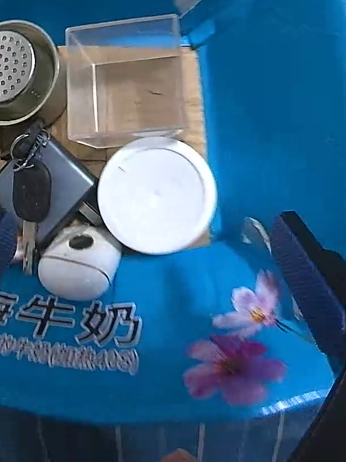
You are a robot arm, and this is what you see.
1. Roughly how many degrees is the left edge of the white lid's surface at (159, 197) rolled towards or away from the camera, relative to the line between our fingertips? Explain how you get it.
Normal (right, down, forward): [0.01, 0.11, -0.99]
Line between the fingertips: [1.00, -0.01, 0.09]
Result: 5° away
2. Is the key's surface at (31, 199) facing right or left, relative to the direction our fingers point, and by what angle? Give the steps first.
Normal (right, down, forward): [0.05, 0.17, -0.98]
Fingers: [-0.09, -0.55, 0.83]
Result: 3° left
